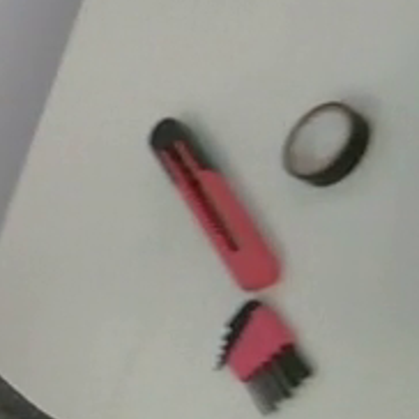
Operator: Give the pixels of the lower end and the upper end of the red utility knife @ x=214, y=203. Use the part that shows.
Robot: x=268, y=287 and x=161, y=121
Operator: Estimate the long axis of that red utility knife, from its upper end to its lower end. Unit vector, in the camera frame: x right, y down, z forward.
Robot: [0.36, 0.60, -0.72]
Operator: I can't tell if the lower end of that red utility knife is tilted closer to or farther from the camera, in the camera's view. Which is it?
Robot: closer
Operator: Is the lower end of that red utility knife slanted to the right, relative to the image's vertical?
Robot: yes
